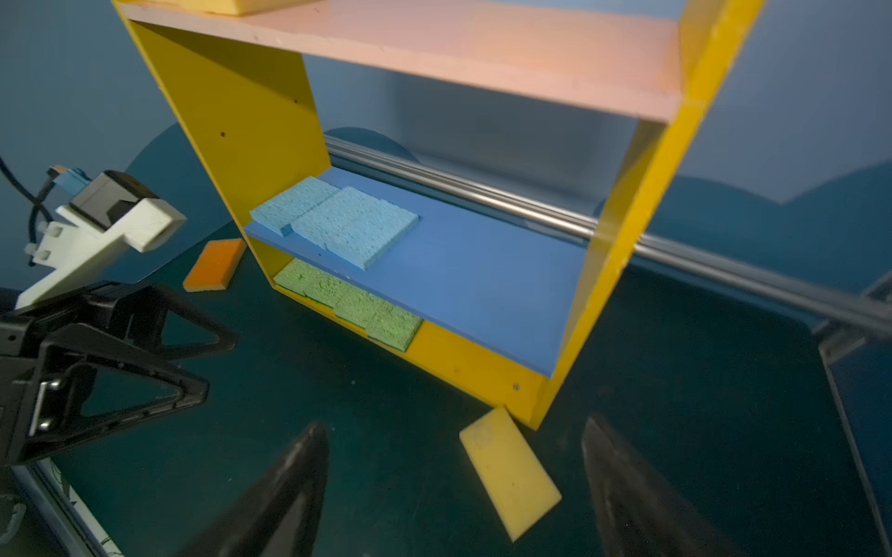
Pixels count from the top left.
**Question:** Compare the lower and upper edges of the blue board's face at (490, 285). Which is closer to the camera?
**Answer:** Lower.

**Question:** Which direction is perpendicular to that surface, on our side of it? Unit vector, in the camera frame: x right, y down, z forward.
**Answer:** (0.00, -0.65, -0.76)

